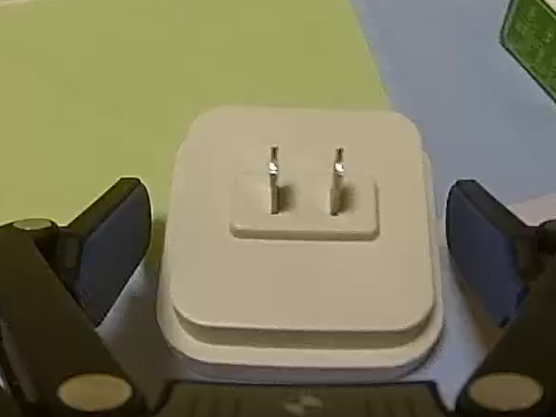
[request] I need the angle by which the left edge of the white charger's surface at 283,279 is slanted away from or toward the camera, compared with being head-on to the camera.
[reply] away from the camera by 2°
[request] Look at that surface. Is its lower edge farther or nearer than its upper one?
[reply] nearer
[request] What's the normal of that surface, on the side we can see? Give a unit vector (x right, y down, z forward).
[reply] [-0.03, -0.34, -0.94]
